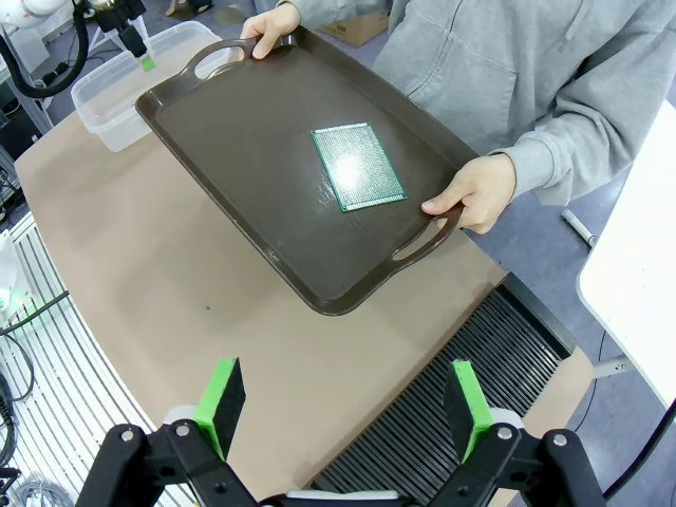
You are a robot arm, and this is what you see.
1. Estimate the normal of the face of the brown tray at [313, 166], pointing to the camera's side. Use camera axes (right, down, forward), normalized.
x=0.14, y=-0.39, z=-0.91
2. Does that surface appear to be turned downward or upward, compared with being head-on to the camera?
up
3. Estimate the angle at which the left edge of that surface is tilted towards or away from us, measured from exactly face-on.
towards by 6 degrees
